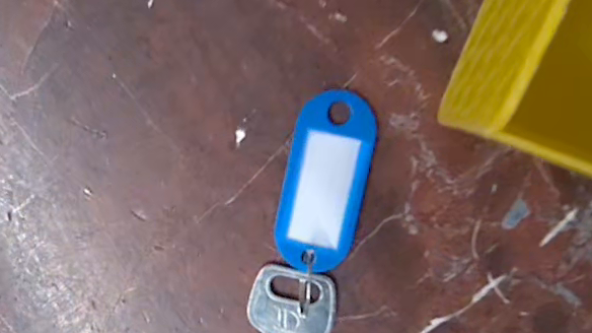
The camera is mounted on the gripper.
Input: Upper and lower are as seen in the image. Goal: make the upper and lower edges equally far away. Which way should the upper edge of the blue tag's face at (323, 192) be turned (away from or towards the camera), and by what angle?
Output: turn it 6 degrees away from the camera
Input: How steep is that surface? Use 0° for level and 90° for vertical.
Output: 1 degree
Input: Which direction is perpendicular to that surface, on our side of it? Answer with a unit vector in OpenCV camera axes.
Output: [-0.01, 0.06, -1.00]
